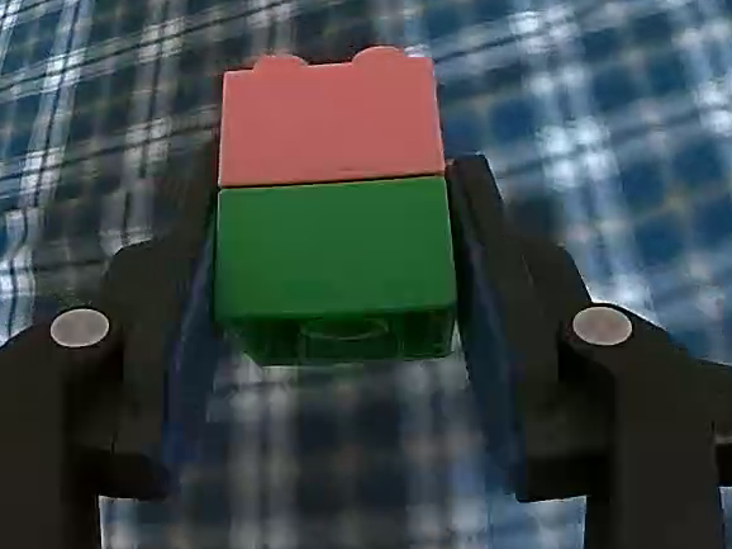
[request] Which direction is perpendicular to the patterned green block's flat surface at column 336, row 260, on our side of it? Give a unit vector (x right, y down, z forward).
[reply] [-0.10, -0.37, -0.93]
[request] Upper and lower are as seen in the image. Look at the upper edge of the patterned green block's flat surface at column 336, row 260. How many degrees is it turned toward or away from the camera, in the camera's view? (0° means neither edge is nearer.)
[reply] 23° away
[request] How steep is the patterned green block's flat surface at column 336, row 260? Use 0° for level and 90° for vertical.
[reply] 13°
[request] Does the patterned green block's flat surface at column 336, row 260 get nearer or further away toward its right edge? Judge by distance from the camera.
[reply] nearer
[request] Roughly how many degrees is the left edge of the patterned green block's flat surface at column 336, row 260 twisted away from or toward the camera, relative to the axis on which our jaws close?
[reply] 7° away
